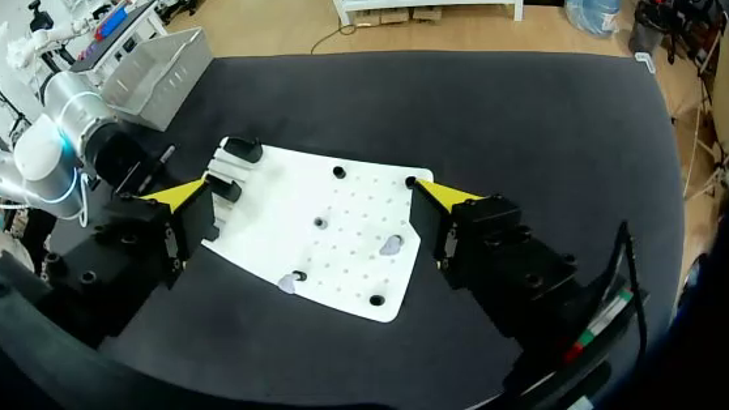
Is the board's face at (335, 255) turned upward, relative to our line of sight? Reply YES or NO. YES
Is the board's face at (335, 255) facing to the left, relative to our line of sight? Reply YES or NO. YES
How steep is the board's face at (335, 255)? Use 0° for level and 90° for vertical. 1 degree.
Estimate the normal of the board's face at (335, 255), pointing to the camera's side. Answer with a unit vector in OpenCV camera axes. [-0.22, -0.30, -0.93]
